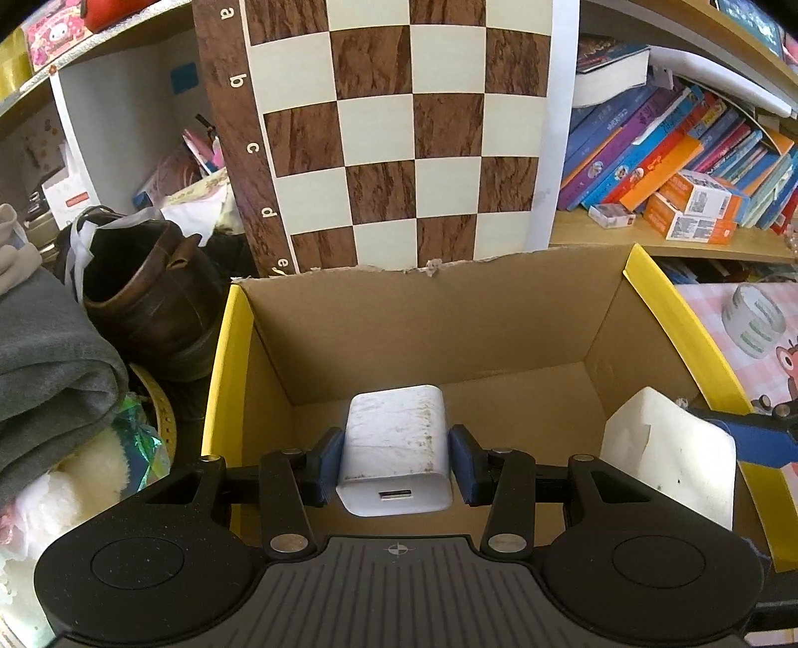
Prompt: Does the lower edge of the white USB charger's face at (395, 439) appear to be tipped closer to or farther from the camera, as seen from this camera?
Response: closer

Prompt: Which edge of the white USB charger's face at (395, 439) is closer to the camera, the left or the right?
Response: right

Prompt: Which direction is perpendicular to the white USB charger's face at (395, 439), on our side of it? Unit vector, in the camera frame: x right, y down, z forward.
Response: [-0.14, -0.76, -0.63]

